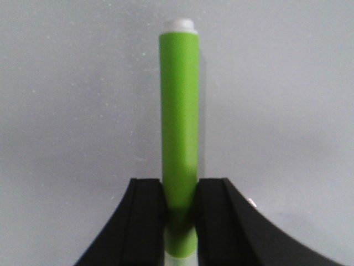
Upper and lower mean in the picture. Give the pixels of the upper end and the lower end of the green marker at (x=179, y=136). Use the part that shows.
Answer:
(x=179, y=19) and (x=179, y=257)
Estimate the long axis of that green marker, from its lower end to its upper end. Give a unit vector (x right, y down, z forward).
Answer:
[0.00, -0.96, -0.28]
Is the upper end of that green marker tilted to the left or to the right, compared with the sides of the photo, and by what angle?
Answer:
0 deg
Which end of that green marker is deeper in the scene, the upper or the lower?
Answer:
the lower end
